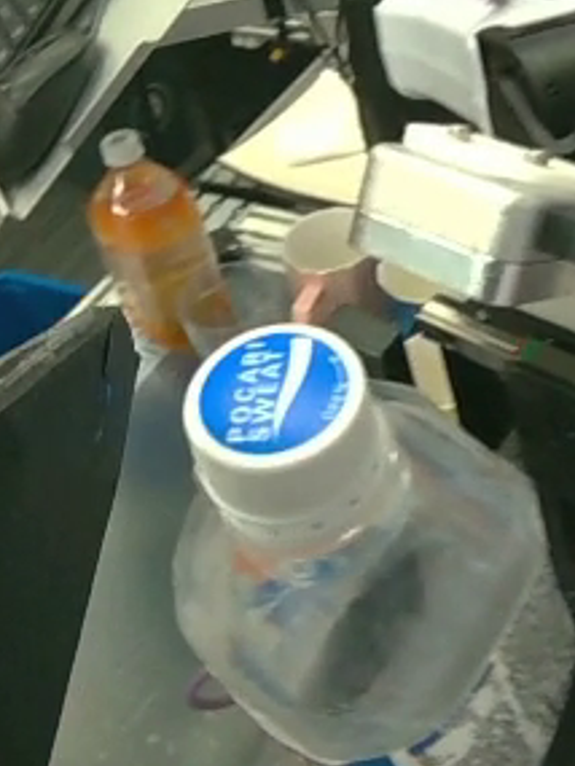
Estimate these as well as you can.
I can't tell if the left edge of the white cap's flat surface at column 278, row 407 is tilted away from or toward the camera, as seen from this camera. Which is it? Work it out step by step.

Normal (right, down, forward): x=-0.17, y=-0.59, z=-0.79
Result: away

